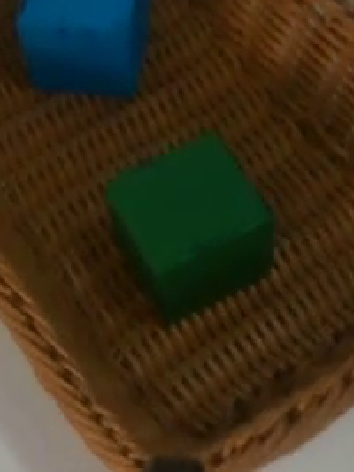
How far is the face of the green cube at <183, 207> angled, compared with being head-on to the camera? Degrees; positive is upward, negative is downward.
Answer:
29
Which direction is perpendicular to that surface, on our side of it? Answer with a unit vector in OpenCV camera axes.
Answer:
(-0.06, -0.46, -0.88)
